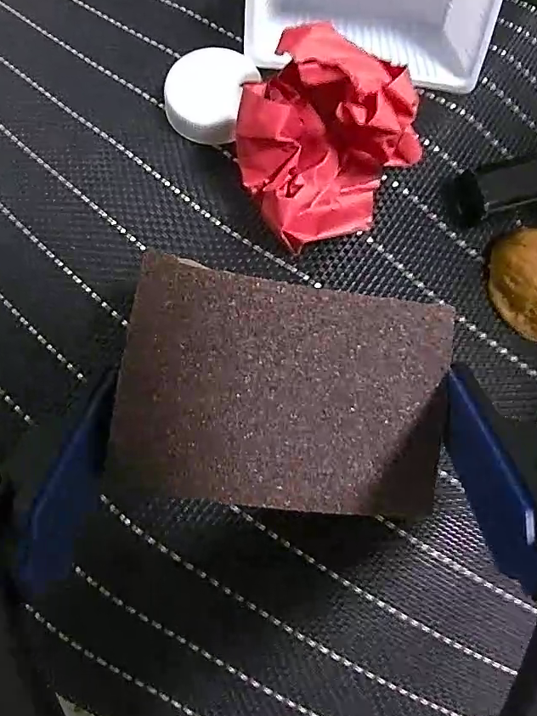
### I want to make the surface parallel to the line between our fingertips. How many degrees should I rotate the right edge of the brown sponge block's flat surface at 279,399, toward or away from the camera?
turn it 9° toward the camera

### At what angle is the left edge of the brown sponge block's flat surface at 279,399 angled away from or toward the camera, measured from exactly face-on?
9° toward

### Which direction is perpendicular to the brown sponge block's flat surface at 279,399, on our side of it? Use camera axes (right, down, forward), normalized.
(0.14, -0.04, -0.99)

